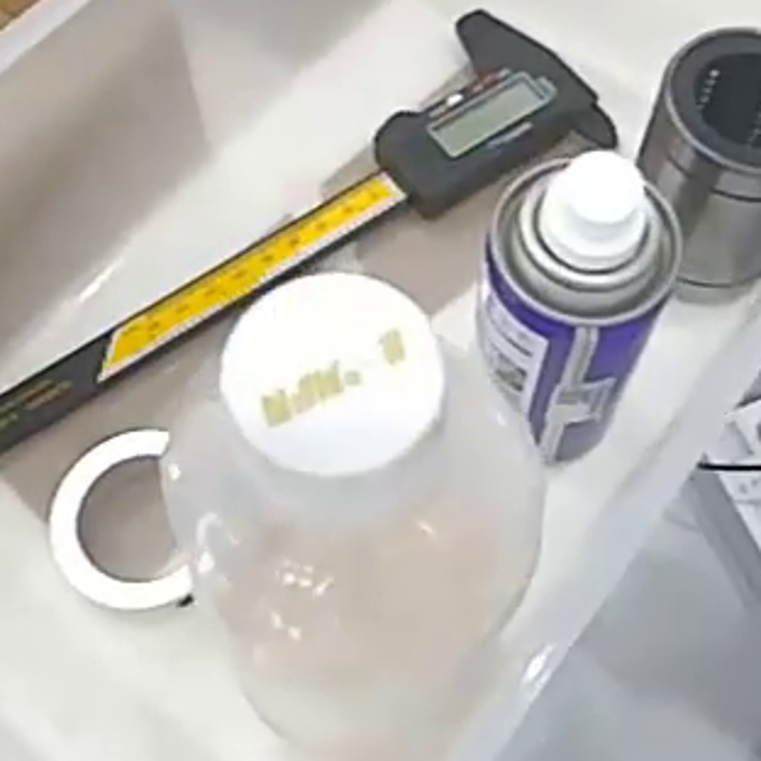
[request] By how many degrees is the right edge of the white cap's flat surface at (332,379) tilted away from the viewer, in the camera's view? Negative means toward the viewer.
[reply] 0
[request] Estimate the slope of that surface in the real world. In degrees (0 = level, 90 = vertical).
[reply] 9 degrees
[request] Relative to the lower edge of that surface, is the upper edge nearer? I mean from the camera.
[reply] no
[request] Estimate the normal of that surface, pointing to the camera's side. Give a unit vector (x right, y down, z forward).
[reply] x=0.03, y=-0.29, z=-0.95
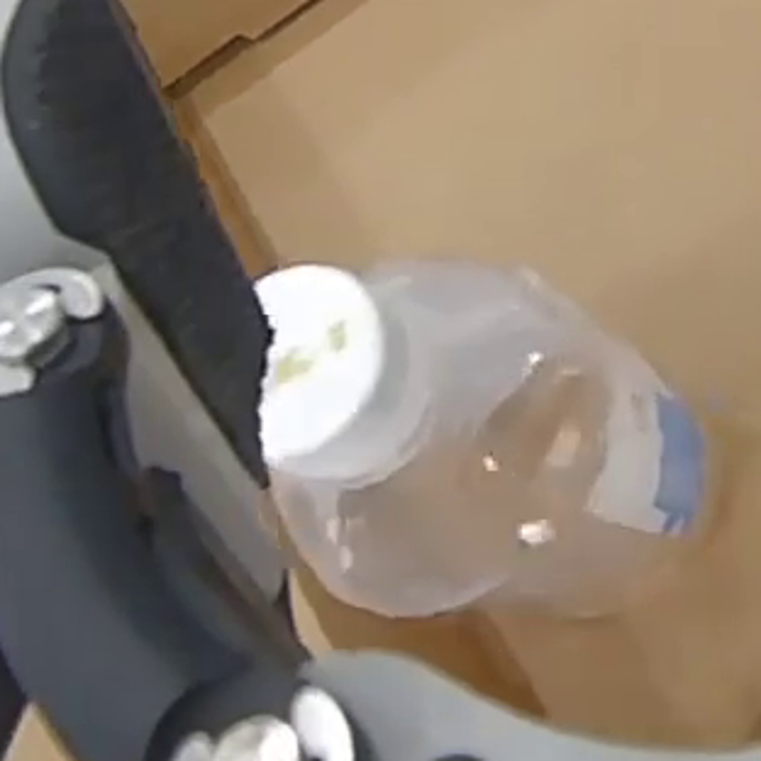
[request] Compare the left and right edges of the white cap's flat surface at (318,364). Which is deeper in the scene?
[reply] the left edge
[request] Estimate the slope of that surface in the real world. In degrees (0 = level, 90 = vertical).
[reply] 3 degrees
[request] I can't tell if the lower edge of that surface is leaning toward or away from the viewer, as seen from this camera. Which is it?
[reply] toward the viewer
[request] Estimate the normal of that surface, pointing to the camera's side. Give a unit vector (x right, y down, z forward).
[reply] x=-0.39, y=-0.27, z=-0.88
